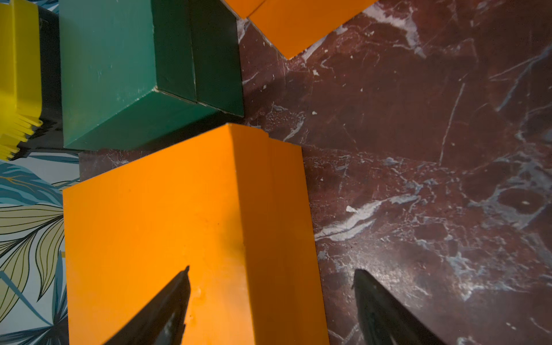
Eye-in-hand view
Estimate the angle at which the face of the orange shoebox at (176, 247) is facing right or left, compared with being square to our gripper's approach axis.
Left by 32°.
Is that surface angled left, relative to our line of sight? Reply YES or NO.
YES
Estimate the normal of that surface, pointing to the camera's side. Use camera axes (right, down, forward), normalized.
(-0.47, 0.03, -0.88)
